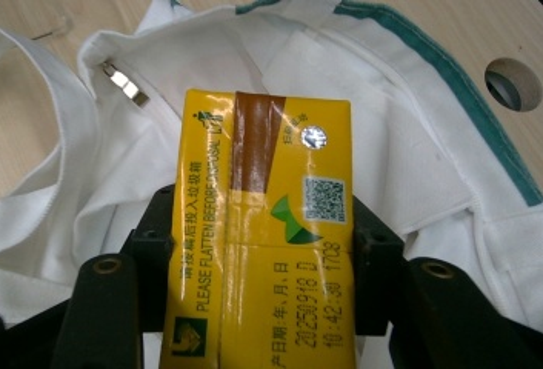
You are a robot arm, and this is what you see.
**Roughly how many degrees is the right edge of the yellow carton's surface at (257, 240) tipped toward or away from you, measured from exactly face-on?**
Away by 6 degrees

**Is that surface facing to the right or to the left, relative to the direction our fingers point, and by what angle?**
Left by 1 degree

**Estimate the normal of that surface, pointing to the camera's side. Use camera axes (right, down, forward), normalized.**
x=0.14, y=-0.25, z=-0.96

